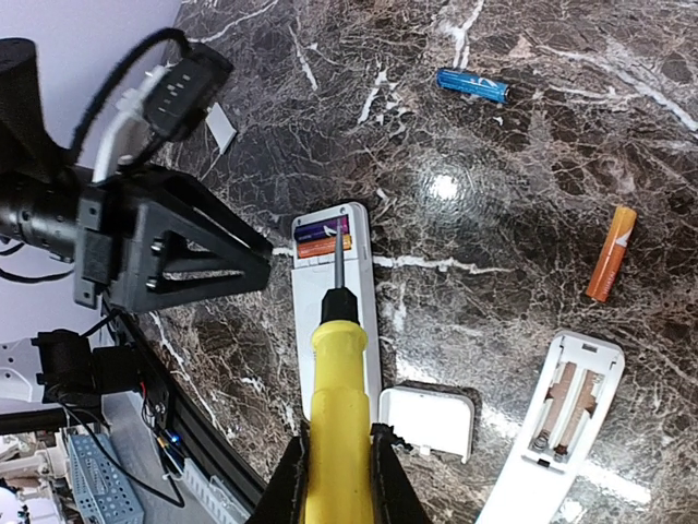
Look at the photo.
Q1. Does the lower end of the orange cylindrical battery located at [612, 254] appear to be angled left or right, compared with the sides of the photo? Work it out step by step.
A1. Ends: lower [595, 299]; upper [627, 208]
Result: Left

